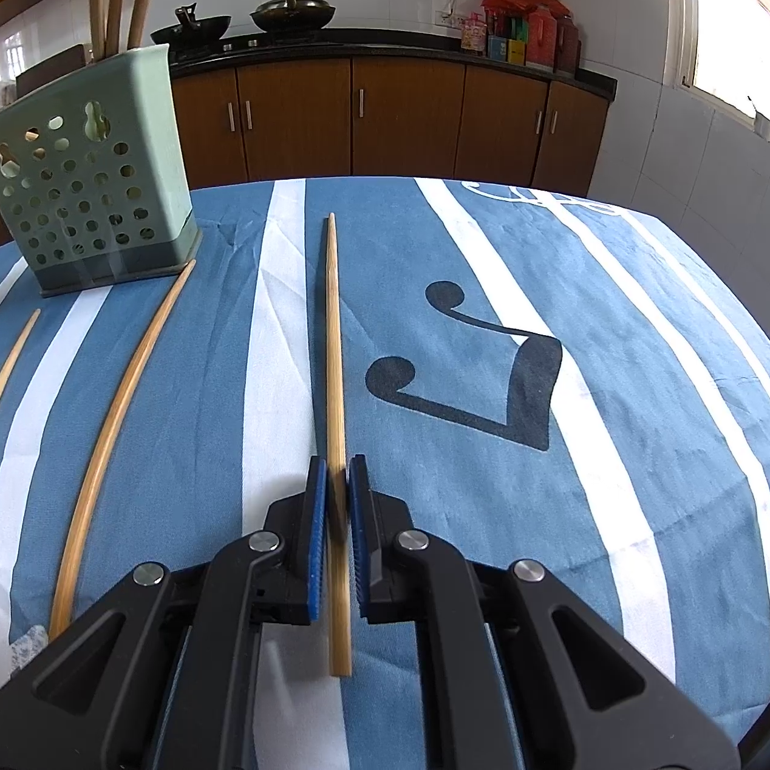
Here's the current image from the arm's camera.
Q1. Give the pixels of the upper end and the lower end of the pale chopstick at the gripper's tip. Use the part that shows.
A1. (x=331, y=213) and (x=340, y=676)

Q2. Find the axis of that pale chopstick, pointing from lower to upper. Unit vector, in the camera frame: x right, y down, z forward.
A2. (-0.10, -0.78, 0.62)

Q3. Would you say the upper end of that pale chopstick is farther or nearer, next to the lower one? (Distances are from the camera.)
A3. Farther.

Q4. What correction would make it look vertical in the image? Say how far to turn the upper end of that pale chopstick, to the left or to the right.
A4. Turn it right by 1 degree.

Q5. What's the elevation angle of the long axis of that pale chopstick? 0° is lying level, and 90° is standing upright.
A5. 0 degrees.

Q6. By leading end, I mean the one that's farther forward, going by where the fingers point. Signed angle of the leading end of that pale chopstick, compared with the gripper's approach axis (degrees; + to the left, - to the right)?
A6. 1

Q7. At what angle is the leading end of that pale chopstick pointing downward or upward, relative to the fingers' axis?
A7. Up by 35 degrees.

